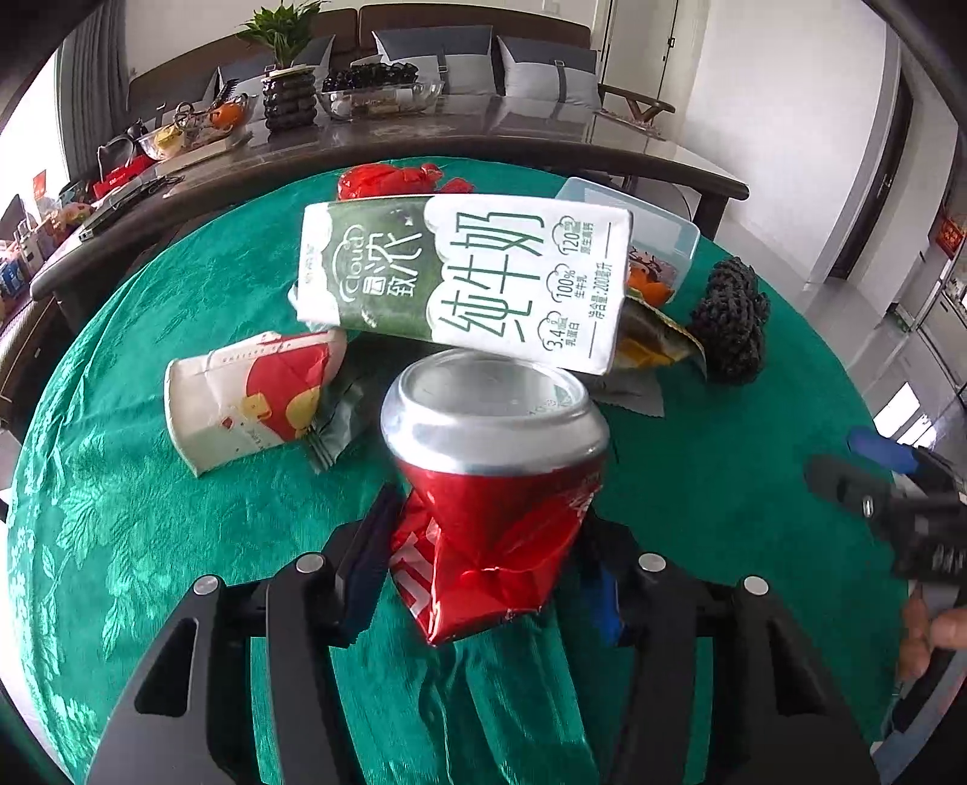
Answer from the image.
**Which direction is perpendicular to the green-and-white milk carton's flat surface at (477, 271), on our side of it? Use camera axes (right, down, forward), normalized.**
[-0.36, 0.23, -0.90]

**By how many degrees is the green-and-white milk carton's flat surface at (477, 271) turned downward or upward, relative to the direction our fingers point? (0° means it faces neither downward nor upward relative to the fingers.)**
down by 1°

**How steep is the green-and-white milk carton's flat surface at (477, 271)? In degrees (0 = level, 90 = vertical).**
59°

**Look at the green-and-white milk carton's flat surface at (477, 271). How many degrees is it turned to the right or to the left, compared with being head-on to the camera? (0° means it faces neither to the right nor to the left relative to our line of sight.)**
left by 22°

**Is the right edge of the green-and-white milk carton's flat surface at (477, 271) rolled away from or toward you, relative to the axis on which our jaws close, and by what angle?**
toward by 22°

